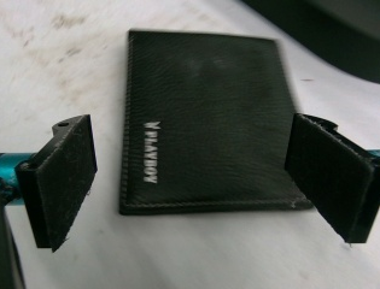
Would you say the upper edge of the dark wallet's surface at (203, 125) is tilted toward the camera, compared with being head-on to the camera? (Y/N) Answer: N
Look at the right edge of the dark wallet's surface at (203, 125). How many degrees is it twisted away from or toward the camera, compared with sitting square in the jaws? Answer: away by 6 degrees
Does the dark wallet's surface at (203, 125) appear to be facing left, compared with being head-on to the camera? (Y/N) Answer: N
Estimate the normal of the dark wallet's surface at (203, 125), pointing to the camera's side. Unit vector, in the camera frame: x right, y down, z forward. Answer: [0.18, -0.47, -0.87]
